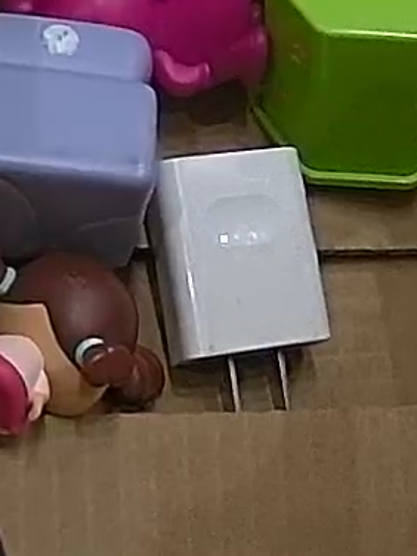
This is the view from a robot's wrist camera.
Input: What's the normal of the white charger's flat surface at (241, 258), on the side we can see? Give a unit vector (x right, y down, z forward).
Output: [0.23, -0.25, -0.94]
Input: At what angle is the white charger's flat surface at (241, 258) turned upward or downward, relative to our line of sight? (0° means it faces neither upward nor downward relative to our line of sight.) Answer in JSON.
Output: {"direction": "up", "degrees": 16}
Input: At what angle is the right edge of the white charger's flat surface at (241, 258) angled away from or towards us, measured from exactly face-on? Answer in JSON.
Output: {"direction": "away", "degrees": 16}
